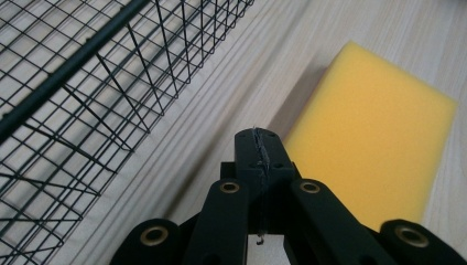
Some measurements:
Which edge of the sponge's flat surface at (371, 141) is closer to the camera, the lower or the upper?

the lower edge

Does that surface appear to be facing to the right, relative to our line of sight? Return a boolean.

true

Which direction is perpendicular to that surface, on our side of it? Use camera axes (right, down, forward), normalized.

[0.09, -0.34, -0.94]

